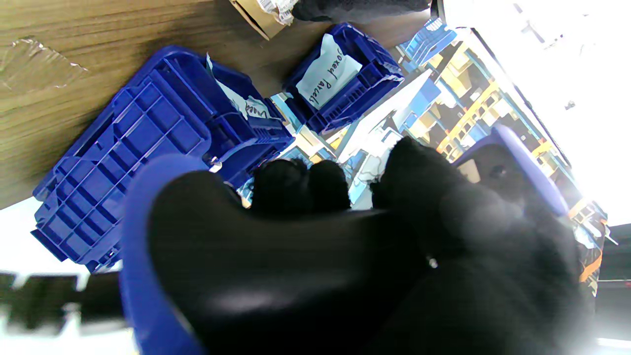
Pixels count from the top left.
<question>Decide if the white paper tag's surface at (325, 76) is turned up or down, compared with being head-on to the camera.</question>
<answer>Down.</answer>
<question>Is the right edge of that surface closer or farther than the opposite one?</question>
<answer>Closer.</answer>
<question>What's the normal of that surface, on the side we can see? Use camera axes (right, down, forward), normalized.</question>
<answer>x=-0.37, y=0.48, z=-0.79</answer>
